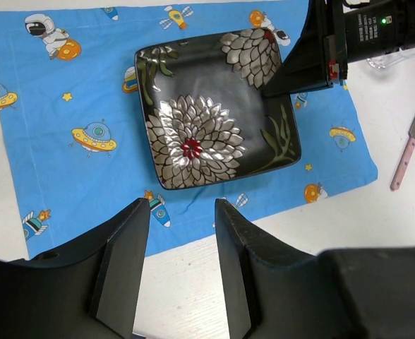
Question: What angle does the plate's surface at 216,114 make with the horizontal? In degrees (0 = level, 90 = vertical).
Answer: 11°

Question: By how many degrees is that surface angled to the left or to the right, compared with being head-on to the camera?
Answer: right by 14°

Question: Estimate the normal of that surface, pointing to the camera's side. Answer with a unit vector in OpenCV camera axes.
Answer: x=0.20, y=-0.05, z=-0.98

